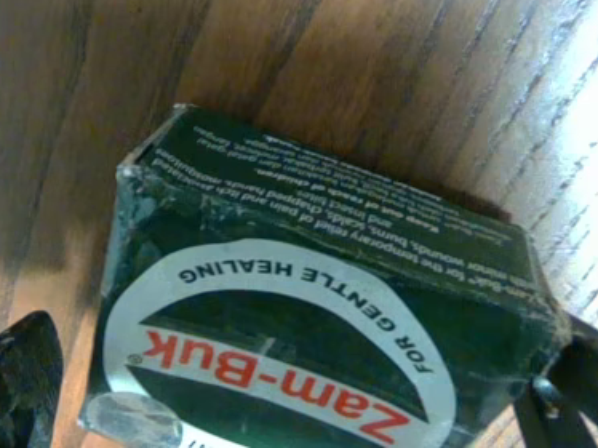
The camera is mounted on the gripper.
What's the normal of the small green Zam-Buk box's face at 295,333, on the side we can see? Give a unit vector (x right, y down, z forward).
x=-0.13, y=0.49, z=-0.86
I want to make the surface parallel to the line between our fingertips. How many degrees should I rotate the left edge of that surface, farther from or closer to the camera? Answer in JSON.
{"turn": "closer", "degrees": 10}
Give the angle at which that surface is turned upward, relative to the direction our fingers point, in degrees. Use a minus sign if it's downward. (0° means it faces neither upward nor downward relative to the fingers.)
2
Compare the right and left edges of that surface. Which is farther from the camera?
left
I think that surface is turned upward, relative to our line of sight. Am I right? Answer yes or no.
no
